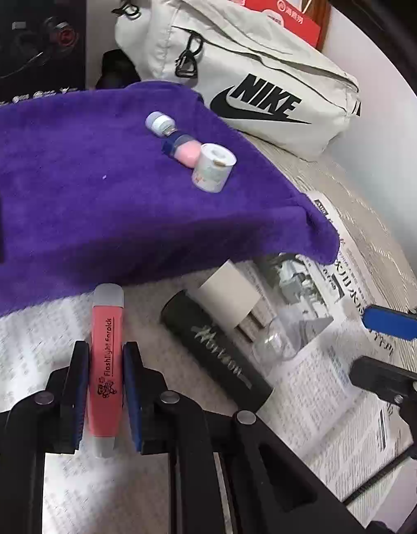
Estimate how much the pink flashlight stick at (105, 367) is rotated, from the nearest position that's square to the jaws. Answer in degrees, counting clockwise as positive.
2
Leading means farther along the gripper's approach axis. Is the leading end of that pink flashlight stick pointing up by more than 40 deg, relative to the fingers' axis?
yes
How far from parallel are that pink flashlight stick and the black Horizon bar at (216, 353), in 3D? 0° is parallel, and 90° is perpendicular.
41 deg
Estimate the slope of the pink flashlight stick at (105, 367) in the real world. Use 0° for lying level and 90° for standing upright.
0 deg
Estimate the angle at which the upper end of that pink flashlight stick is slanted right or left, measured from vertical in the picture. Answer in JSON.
{"direction": "right", "degrees": 1}
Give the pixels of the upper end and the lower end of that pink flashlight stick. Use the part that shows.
(107, 283) and (103, 450)
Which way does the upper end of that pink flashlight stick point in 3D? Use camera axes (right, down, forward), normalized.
[-0.16, -0.87, 0.46]
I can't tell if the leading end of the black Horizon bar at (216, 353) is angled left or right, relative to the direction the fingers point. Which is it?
left
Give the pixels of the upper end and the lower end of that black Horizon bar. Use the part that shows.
(167, 301) and (262, 406)
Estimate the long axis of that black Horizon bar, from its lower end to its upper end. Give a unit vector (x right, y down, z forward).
[-0.72, -0.69, 0.08]
